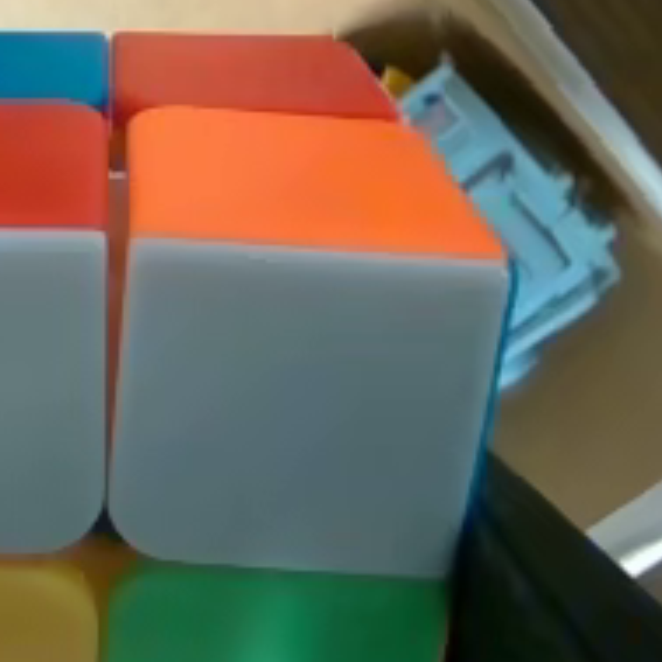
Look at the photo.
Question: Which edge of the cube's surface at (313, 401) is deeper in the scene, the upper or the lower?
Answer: Lower.

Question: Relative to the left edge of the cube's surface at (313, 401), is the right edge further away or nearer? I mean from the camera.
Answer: Further away.

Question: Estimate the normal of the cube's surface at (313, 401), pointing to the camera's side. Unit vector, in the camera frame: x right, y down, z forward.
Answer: (0.15, 0.49, -0.86)

